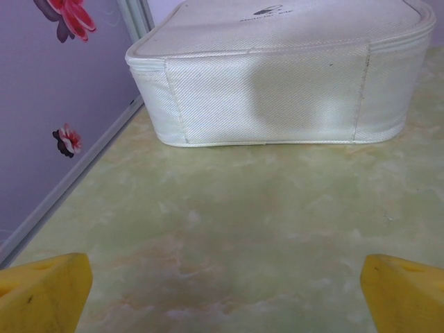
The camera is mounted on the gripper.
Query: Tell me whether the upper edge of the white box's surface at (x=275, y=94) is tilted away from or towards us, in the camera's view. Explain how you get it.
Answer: Normal (right, down, forward): (-0.19, 0.67, -0.72)
Result: Towards us.
